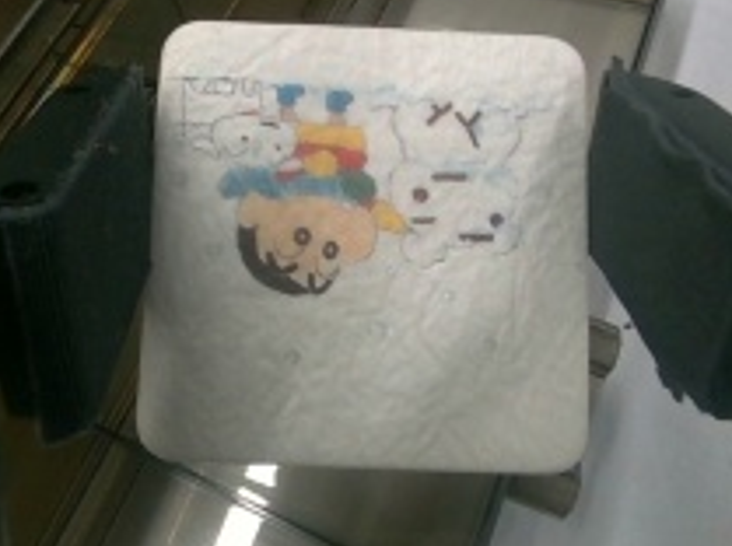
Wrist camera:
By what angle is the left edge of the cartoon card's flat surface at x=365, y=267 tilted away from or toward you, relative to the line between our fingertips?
away from me by 2 deg
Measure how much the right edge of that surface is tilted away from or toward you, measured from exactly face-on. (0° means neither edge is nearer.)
away from me by 2 deg
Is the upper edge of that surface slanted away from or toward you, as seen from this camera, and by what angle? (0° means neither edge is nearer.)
away from me by 2 deg
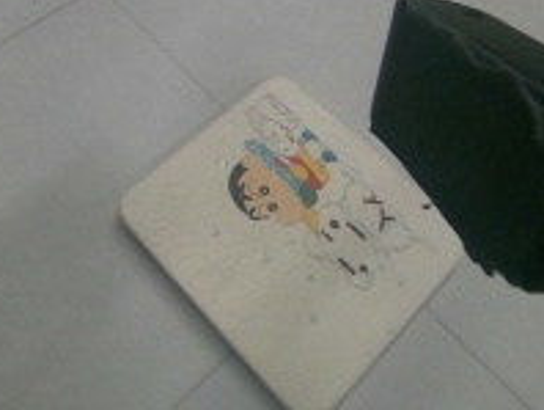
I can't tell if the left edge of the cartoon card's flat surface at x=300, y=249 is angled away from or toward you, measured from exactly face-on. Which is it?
toward me
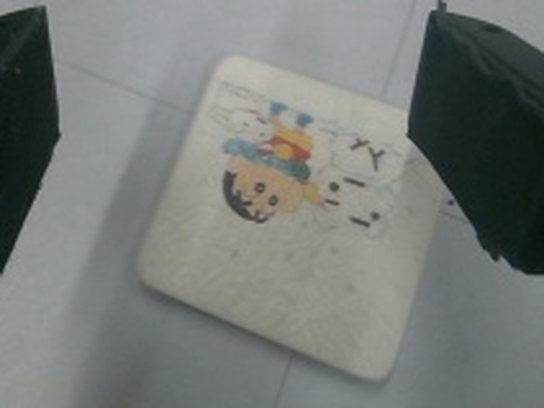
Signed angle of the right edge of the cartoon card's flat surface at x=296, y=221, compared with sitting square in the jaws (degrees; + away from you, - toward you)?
-6
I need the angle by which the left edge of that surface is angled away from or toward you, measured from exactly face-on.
toward me by 4 deg
